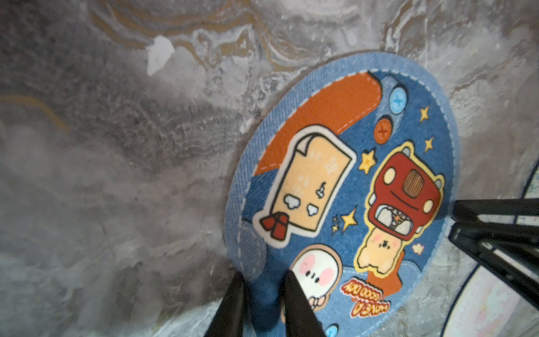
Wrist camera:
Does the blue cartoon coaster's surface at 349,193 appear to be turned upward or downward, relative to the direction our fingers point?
Up
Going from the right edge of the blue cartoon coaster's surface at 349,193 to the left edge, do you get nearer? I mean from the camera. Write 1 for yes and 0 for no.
1
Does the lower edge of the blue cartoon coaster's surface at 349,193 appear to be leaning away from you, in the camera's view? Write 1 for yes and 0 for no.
1
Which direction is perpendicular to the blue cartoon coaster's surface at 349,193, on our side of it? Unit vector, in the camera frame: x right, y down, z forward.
[0.36, 0.23, -0.90]
